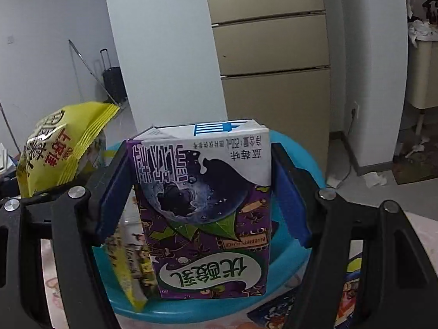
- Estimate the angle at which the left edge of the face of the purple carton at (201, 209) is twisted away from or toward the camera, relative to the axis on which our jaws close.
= Away by 3°
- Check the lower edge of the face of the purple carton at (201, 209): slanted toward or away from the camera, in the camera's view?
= Away
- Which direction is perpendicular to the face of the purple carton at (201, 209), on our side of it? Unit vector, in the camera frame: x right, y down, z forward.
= x=0.02, y=0.28, z=-0.96
